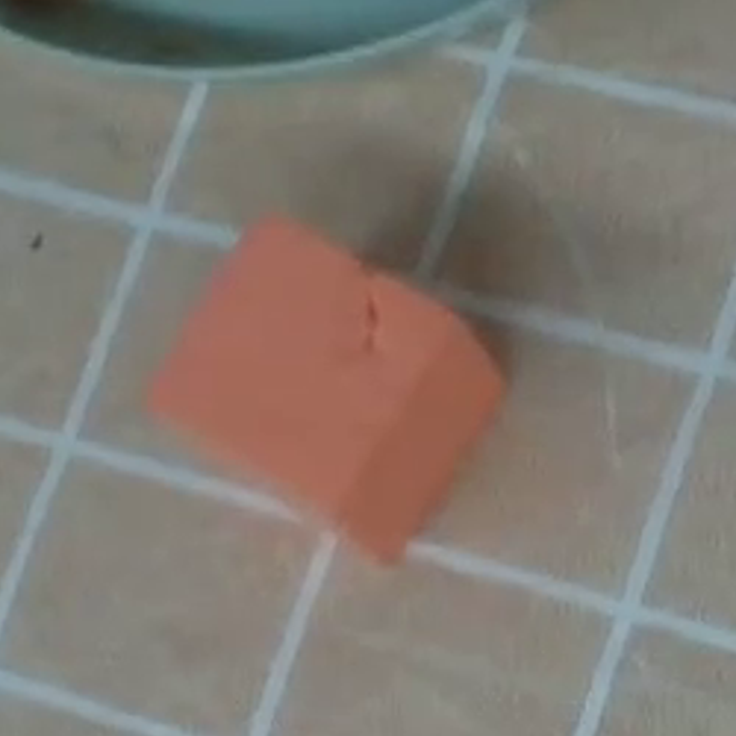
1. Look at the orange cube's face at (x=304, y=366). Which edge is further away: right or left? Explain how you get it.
Normal (right, down, forward): x=-0.26, y=-0.29, z=-0.92
Result: The left edge.
